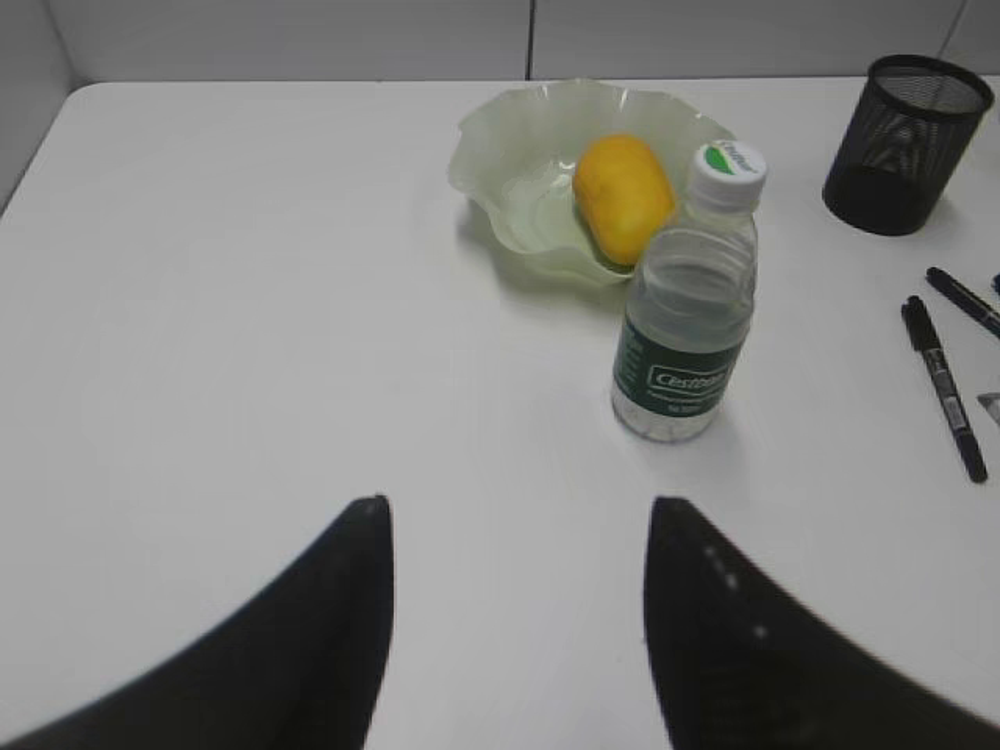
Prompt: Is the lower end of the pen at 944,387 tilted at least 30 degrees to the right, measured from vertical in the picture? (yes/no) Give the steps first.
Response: Ends: lower 981,482; upper 909,296
Result: no

